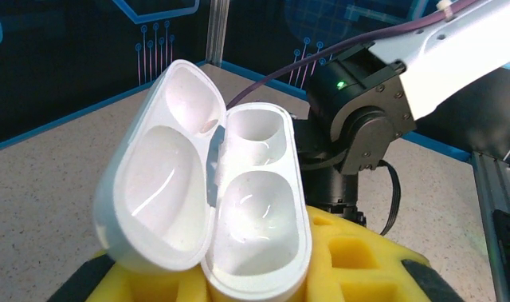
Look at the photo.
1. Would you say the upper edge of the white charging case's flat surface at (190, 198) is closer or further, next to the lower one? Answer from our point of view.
further
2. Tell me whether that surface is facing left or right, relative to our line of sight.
right
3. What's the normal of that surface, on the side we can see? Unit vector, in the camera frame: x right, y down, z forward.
[0.73, -0.50, -0.47]
